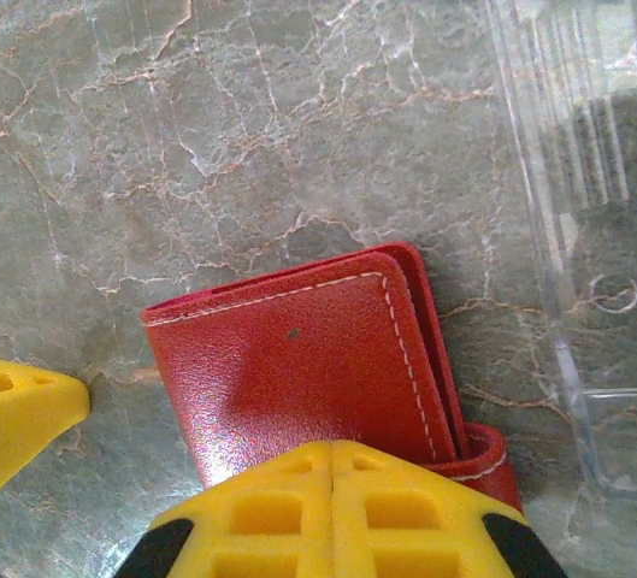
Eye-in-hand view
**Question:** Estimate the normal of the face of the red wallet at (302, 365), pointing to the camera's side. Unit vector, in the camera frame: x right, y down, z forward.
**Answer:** x=-0.46, y=0.22, z=-0.86

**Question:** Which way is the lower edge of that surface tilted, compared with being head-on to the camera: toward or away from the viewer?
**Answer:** away

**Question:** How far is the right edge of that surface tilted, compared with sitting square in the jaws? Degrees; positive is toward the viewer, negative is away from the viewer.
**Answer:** 26

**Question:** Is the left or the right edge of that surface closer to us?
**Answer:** right

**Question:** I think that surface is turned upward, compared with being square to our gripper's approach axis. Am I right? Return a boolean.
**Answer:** true

